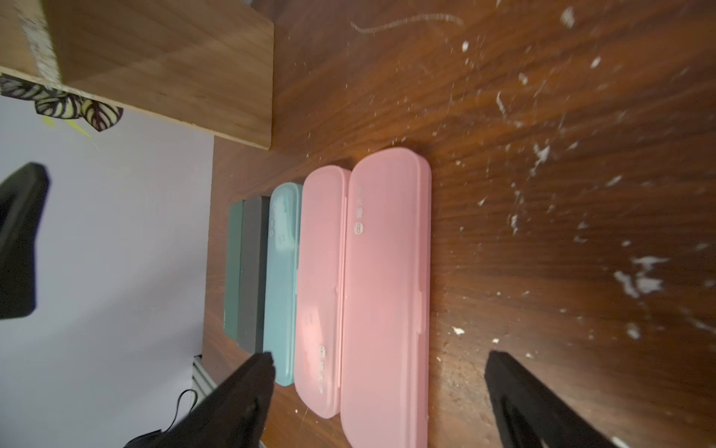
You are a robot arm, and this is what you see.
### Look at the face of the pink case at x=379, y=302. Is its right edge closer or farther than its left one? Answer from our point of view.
Closer

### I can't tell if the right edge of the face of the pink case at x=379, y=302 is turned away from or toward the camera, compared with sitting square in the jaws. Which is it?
Toward

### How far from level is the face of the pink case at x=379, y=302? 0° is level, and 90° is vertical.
2 deg

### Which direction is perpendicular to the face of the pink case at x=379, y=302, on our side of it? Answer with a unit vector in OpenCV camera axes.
(-0.76, -0.09, -0.65)

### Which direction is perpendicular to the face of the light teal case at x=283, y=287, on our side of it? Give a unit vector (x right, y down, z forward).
(-0.70, -0.09, -0.71)

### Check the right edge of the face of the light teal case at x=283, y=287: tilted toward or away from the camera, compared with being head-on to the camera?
Toward

